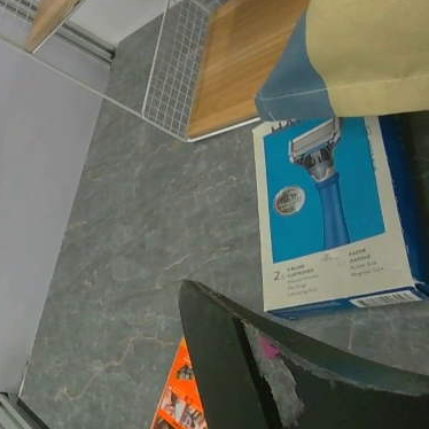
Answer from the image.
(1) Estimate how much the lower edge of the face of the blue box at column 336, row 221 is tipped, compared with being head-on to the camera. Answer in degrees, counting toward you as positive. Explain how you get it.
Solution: Normal (right, down, forward): (-0.68, -0.34, -0.65)
Result: 23
